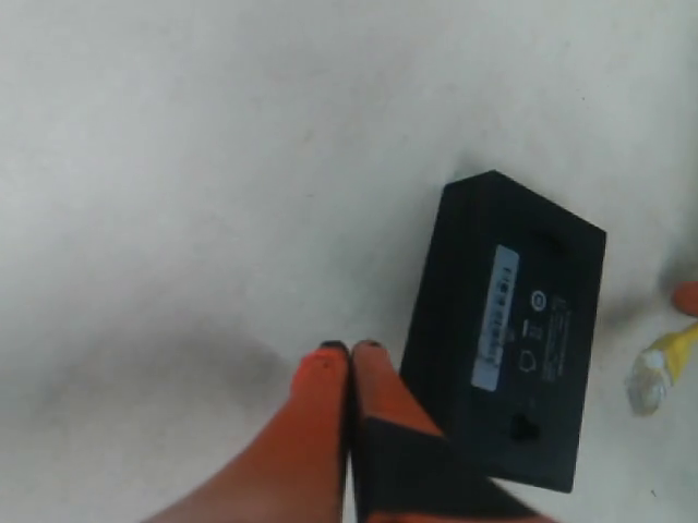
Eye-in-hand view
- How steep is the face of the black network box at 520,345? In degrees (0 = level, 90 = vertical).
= 1°
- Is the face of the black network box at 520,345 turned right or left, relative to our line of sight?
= right
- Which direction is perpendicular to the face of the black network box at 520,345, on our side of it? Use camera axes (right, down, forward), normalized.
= (0.50, -0.09, -0.86)
